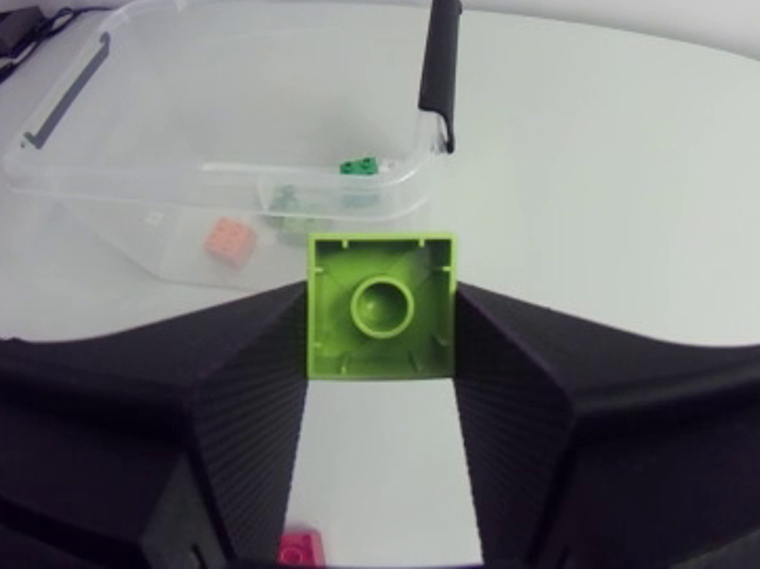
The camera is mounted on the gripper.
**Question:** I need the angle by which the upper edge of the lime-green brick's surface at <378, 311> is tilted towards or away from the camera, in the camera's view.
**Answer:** 0°.

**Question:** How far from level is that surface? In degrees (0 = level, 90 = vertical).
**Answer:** 25°.

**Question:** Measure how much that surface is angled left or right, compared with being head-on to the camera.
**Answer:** 2° right.

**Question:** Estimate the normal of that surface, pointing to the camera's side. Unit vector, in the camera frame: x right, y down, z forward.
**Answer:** (0.03, -0.05, -1.00)

